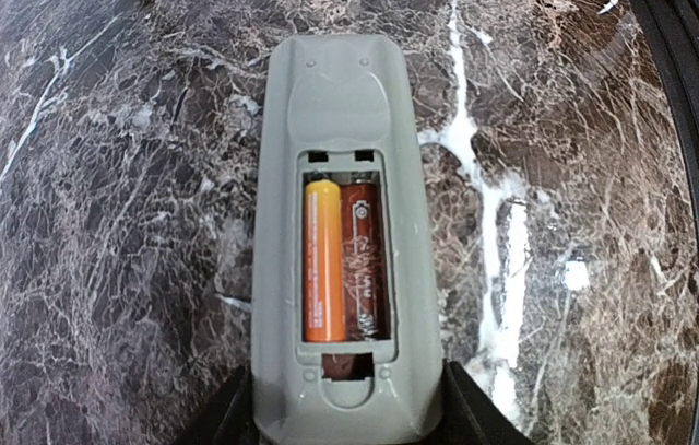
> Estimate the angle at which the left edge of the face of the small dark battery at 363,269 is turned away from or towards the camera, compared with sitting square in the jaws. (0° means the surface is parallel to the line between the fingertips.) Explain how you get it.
Normal (right, down, forward): [0.01, -0.40, -0.92]
Line between the fingertips: [1.00, -0.02, 0.01]
Result: 0 degrees
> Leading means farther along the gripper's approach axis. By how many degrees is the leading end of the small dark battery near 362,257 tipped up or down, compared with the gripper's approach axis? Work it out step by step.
Ends: upper 358,174; lower 365,339
Axis, lower to upper (right, down, forward): [-0.03, -0.91, 0.41]
Fingers: [-0.02, -0.50, 0.87]
Result: Up by 36 degrees
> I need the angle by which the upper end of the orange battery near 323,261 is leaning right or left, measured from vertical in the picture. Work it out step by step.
Ends: upper 322,179; lower 325,342
Result: Left by 1 degree
